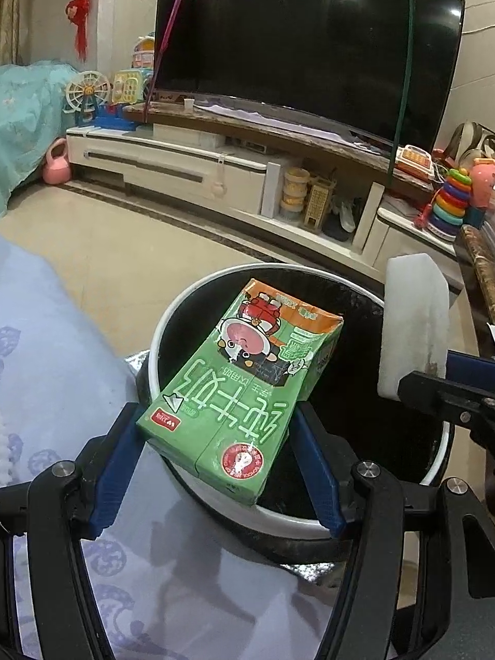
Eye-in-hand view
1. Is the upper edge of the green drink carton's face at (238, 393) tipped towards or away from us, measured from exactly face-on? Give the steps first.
Normal (right, down, forward): (0.05, -0.61, -0.79)
Result: away from us
